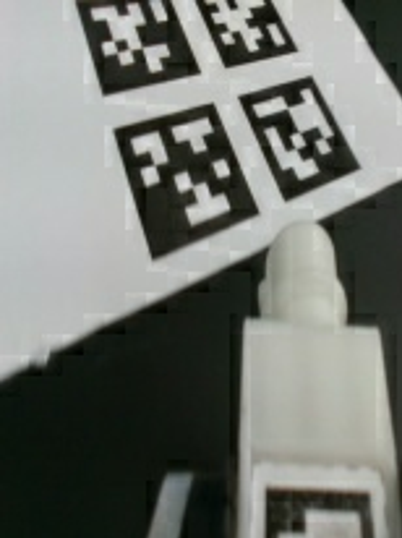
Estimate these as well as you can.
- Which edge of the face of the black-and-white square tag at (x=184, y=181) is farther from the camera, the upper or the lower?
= upper
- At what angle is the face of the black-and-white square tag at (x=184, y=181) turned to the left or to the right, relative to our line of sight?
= 4° right
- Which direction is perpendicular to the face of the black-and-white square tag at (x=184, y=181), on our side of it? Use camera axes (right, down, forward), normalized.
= x=0.06, y=-0.67, z=-0.74
